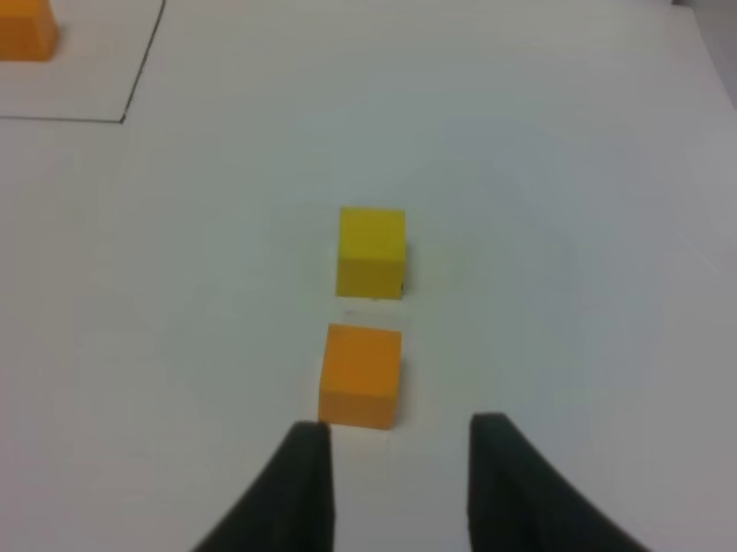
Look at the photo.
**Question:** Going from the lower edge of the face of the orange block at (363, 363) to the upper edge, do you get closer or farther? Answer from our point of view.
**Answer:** Farther

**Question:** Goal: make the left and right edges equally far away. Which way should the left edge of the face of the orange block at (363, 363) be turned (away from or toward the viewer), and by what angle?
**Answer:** Turn it 5 degrees away from the viewer

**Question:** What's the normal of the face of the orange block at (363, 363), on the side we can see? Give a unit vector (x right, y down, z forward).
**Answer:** (0.08, -0.60, -0.80)

